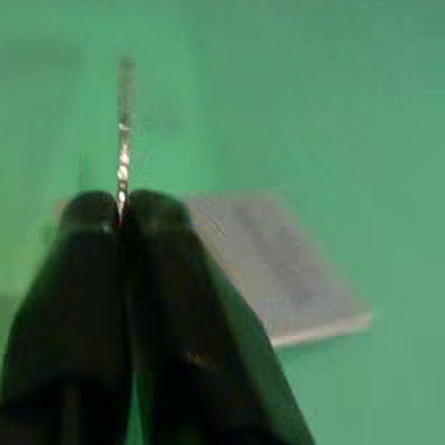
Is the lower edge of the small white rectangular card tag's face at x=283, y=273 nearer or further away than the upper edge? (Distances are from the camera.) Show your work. Normal (right, down, forward): [0.28, -0.61, -0.74]
Result: nearer
